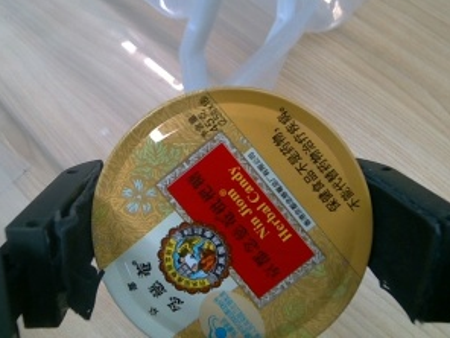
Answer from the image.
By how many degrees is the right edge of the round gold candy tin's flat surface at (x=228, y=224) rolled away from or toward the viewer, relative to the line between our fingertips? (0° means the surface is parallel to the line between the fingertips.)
Toward by 1 degree.
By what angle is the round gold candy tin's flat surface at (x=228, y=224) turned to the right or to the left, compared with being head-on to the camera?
Right by 5 degrees.
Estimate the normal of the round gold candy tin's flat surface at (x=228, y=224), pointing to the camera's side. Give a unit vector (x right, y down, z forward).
x=0.08, y=0.03, z=-1.00
